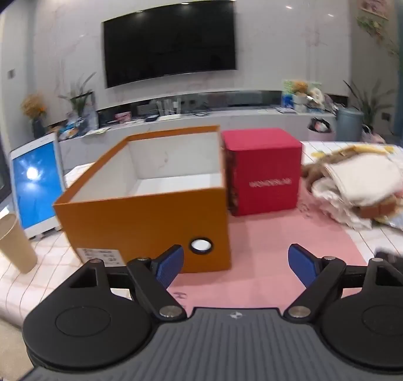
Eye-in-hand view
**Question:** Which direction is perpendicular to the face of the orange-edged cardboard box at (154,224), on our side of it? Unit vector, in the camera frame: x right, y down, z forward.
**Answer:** (-0.05, 0.47, -0.88)

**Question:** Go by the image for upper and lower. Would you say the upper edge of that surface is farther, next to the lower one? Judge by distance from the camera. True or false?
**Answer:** False

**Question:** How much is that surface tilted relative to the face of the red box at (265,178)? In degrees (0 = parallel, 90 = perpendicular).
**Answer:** 3°

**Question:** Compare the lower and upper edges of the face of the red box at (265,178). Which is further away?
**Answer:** The lower edge

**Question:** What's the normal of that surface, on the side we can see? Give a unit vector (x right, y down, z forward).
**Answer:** (-0.01, 0.45, -0.89)

